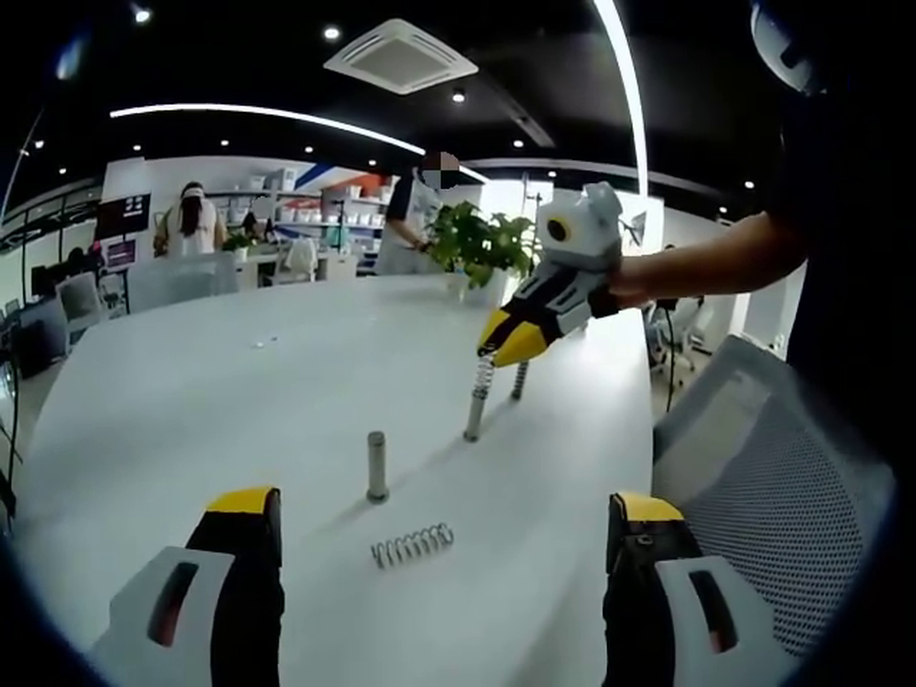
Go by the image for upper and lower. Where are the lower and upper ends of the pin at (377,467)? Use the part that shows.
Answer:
(378,503) and (376,431)
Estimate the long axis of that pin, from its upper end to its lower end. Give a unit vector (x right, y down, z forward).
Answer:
[-0.13, 0.95, 0.29]
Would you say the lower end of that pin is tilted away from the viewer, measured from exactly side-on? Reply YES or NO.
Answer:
YES
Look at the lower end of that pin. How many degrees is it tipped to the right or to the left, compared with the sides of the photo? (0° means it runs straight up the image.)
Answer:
1° to the right
